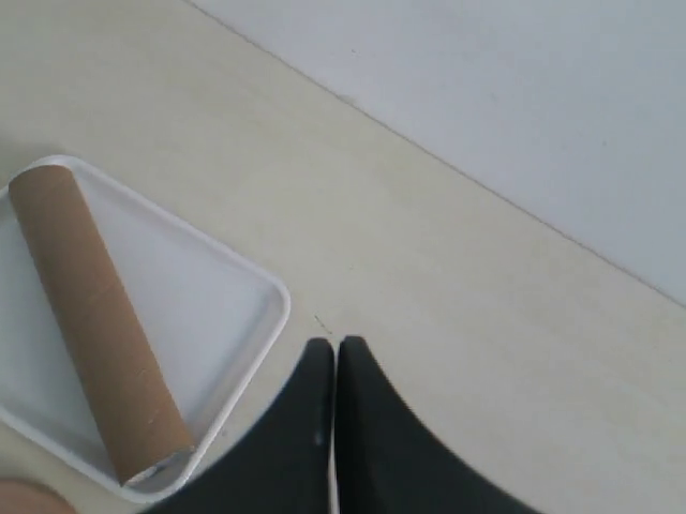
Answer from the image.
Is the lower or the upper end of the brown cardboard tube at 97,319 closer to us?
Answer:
The lower end
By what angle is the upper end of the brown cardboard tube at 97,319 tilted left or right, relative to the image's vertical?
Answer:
23 deg left
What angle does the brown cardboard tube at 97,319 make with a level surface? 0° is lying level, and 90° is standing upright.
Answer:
1 deg
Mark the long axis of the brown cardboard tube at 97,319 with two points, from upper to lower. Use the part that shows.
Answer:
33,168 and 158,467
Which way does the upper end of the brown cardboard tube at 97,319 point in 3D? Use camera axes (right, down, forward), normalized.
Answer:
[-0.50, -0.82, 0.28]
